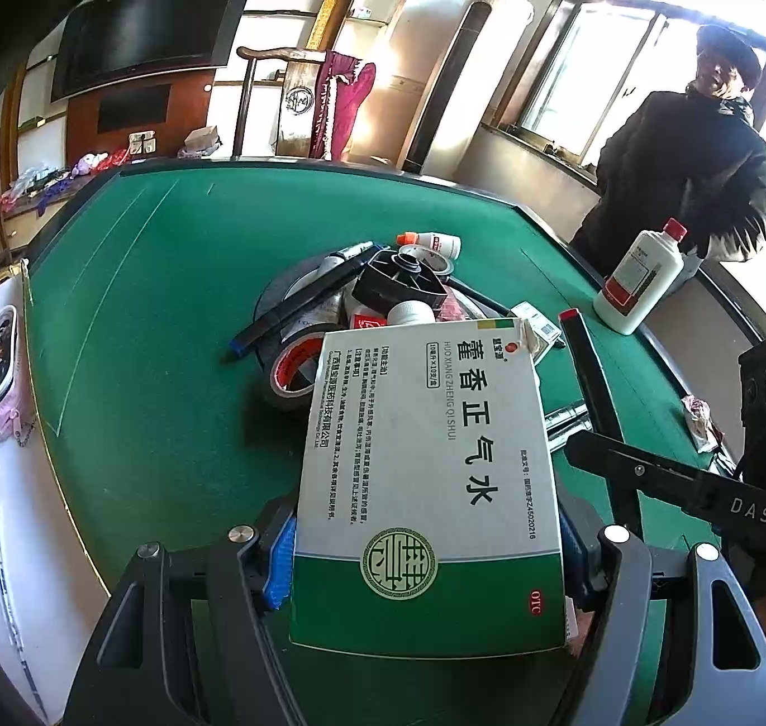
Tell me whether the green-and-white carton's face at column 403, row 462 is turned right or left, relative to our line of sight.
left
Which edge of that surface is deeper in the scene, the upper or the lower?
upper
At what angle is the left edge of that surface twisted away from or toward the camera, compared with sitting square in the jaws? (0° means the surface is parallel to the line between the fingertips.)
8 degrees away
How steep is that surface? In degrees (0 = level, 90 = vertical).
27 degrees
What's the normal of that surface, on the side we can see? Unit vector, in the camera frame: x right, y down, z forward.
x=-0.23, y=-0.57, z=-0.79
